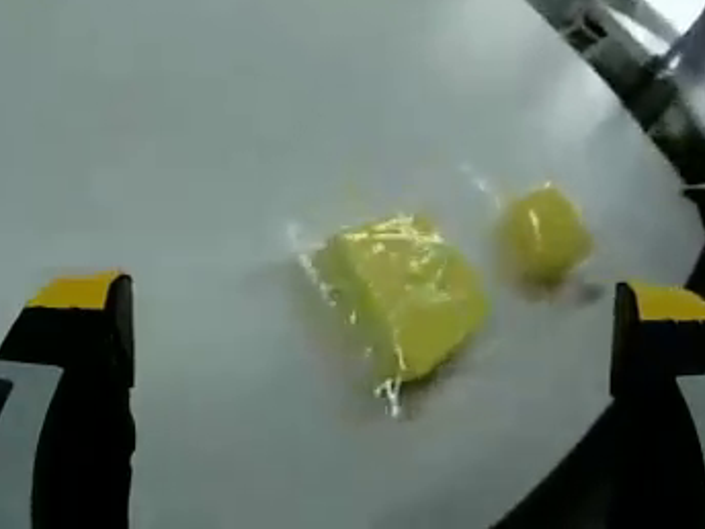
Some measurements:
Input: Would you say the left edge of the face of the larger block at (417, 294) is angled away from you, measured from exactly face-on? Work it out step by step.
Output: Normal (right, down, forward): (0.46, -0.37, -0.81)
Result: no
